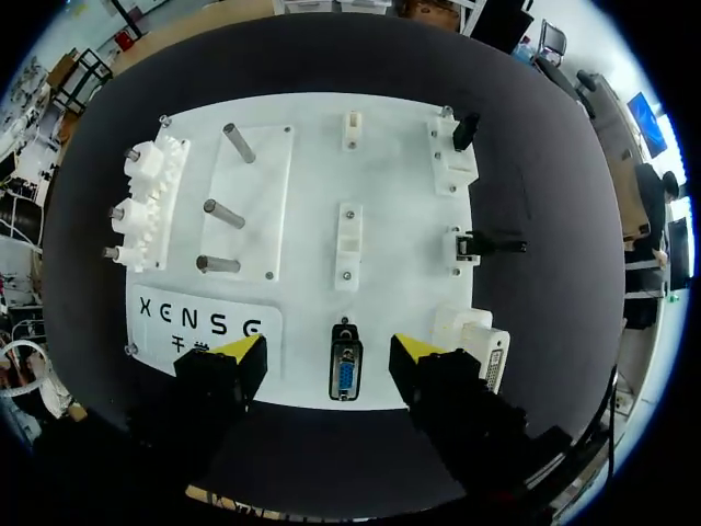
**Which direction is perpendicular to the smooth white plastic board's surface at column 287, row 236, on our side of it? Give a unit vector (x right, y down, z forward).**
[0.10, -0.05, -0.99]

